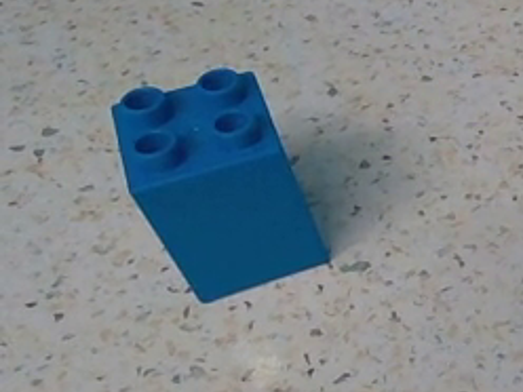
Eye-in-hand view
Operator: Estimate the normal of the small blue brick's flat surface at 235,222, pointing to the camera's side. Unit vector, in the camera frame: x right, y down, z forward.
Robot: [0.17, 0.63, -0.76]
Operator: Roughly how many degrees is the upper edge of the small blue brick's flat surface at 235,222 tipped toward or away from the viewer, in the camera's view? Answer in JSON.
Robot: {"direction": "toward", "degrees": 41}
